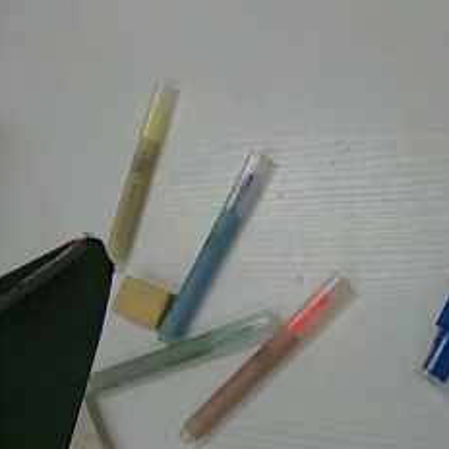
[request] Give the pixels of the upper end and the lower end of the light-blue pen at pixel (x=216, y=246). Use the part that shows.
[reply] (x=265, y=154) and (x=165, y=341)
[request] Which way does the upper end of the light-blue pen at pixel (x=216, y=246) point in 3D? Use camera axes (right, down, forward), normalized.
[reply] x=0.47, y=-0.88, z=0.08
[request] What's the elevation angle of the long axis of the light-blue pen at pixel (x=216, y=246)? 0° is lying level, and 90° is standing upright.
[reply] 2°.
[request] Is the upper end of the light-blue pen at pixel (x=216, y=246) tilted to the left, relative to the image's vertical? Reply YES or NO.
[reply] NO
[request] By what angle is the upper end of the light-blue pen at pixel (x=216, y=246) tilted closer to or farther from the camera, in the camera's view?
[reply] Farther by 3°.
